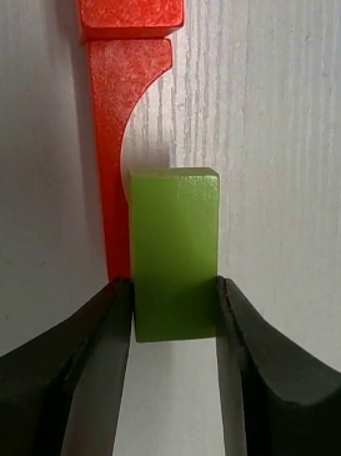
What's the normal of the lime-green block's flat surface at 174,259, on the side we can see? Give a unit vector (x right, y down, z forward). x=0.08, y=0.28, z=-0.96
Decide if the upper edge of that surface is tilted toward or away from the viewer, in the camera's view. toward
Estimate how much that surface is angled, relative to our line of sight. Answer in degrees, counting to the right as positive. 5
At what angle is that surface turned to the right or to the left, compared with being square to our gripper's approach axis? 9° right
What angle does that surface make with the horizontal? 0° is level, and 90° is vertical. 6°
